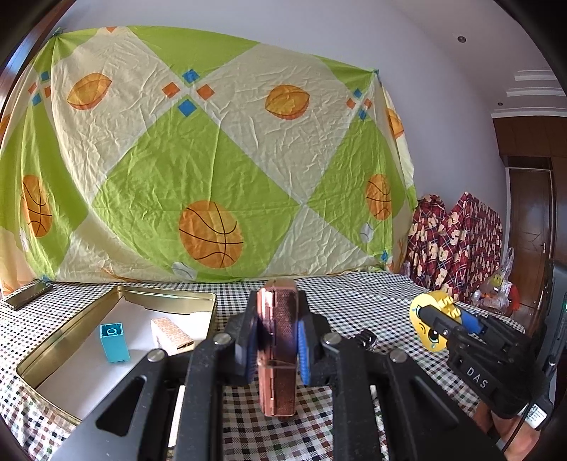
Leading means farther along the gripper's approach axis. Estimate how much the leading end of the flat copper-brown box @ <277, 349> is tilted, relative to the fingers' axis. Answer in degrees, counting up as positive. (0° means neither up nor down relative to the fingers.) 70
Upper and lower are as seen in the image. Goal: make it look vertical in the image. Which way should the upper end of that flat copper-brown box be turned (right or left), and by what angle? turn it right by 1 deg
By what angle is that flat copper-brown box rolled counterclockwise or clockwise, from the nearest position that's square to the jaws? counterclockwise by 1 deg
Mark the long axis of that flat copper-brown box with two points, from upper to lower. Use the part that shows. <276, 279> and <279, 418>
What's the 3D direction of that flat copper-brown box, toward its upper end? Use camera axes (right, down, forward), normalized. (-0.02, -0.99, 0.13)
